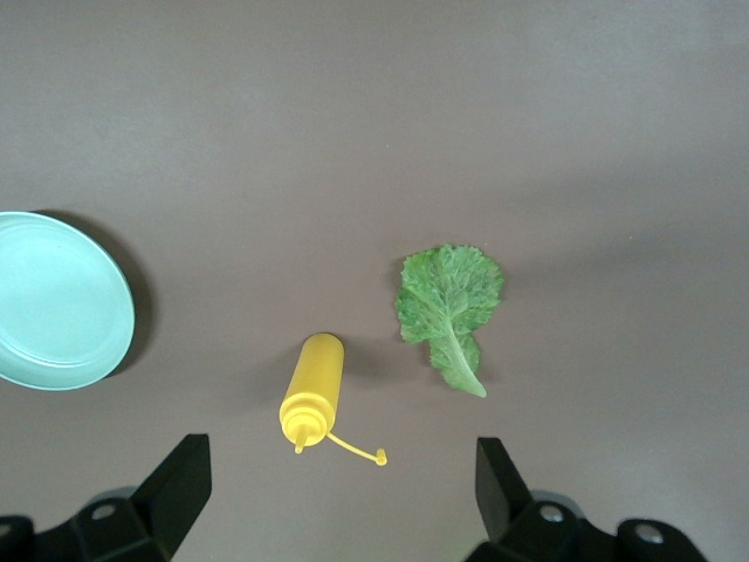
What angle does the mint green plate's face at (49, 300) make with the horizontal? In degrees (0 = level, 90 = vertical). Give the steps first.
Normal (right, down, forward): [-0.02, 0.29, -0.96]
Up: [0.01, 0.29, -0.96]
Result: 2°
